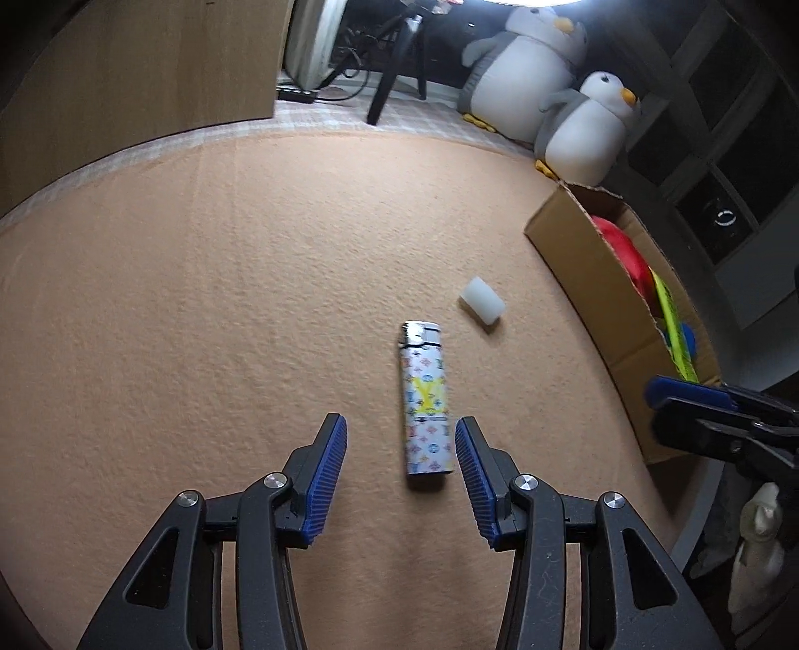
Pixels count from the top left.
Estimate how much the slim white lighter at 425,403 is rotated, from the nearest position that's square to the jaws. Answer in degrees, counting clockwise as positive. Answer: -4
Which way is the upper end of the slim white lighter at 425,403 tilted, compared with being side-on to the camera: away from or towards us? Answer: Away
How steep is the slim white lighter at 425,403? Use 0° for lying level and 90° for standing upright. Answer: 0 deg
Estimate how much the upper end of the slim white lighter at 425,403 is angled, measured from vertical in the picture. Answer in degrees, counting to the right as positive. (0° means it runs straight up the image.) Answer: -5
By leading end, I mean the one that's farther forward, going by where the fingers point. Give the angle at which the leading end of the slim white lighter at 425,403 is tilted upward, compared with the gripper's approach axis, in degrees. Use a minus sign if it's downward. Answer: 49
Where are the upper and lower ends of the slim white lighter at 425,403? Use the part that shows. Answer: 418,320 and 432,486
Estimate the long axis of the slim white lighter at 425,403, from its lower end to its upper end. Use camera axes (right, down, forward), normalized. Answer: (-0.05, -0.87, 0.48)
